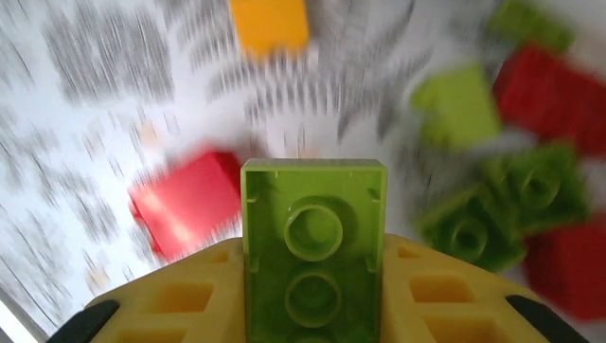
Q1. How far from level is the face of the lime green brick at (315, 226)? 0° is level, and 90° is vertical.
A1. 9 degrees

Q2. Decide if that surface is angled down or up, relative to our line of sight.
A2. Down

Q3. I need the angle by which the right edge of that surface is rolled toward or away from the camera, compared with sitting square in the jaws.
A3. 0 degrees

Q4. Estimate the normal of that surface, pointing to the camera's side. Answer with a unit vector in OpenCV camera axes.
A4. [-0.01, 0.18, -0.98]

